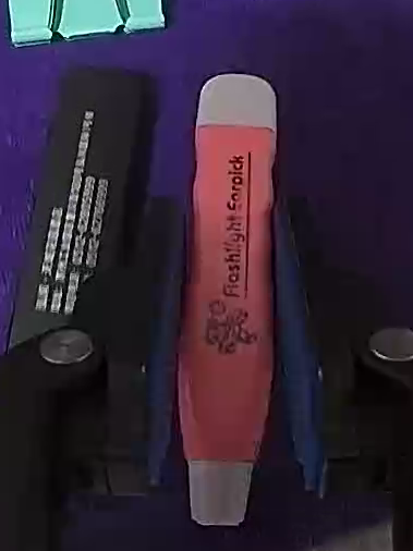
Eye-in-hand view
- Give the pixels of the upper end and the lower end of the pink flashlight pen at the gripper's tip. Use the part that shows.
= column 241, row 74 and column 216, row 525
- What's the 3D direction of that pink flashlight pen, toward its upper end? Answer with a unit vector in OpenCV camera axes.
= (0.07, -0.98, 0.18)
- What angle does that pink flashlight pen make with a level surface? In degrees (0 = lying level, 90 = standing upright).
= 4°.
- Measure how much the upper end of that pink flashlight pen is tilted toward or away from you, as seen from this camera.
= Away from me by 9°.
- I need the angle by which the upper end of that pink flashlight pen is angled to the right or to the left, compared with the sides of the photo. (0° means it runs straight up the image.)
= To the right by 3°.
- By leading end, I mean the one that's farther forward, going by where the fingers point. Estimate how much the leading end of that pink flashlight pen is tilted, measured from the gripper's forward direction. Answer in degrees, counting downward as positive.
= -45
